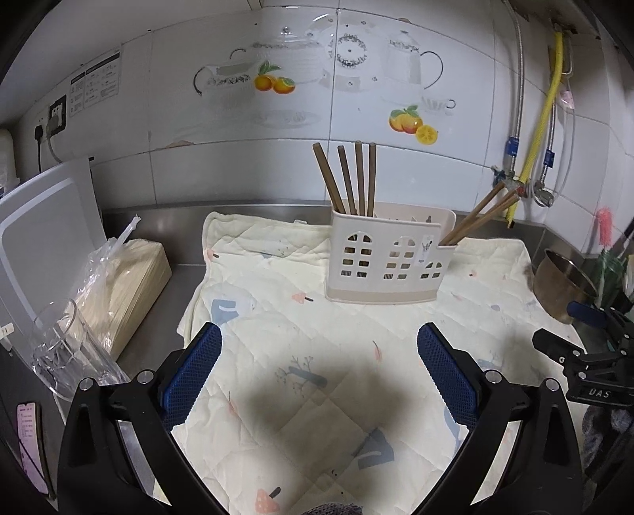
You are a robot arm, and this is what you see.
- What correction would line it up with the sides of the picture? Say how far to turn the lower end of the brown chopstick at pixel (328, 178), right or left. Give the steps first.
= Ends: lower (341, 214); upper (315, 142)
Result: turn it left by 20 deg
